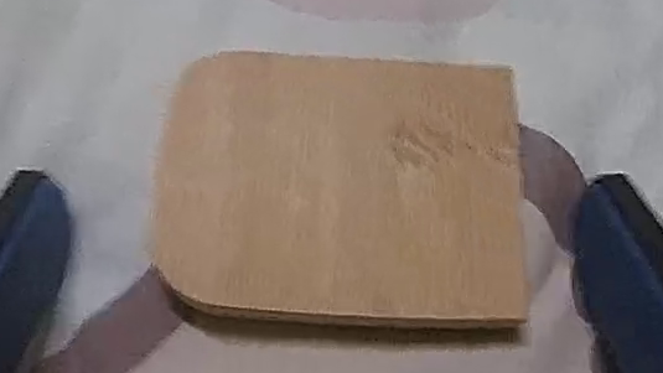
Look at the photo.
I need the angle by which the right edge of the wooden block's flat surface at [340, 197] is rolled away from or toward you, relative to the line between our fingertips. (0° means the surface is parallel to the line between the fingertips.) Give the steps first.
Normal (right, down, forward): (0.04, -0.38, -0.93)
Line between the fingertips: (1.00, 0.00, 0.01)
Result: Away by 2°
